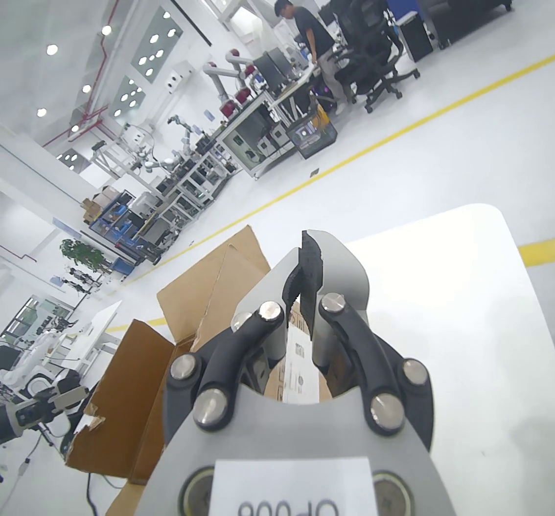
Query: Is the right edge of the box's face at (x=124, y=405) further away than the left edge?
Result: yes
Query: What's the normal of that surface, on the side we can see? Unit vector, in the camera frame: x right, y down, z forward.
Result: (0.94, -0.20, -0.29)
